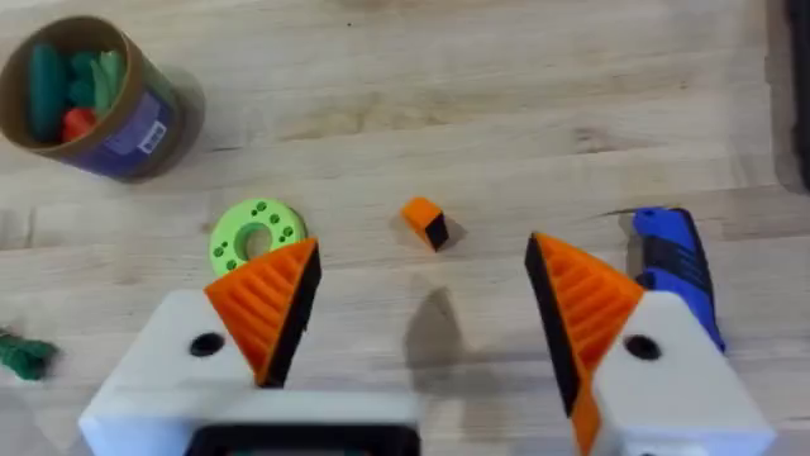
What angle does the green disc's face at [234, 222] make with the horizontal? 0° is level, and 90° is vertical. 2°
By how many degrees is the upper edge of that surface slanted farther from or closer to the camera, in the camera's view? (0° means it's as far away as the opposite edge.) Farther by 16°
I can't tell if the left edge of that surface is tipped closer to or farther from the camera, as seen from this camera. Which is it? Farther
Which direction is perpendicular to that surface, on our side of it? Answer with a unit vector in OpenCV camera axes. [-0.16, -0.23, -0.96]
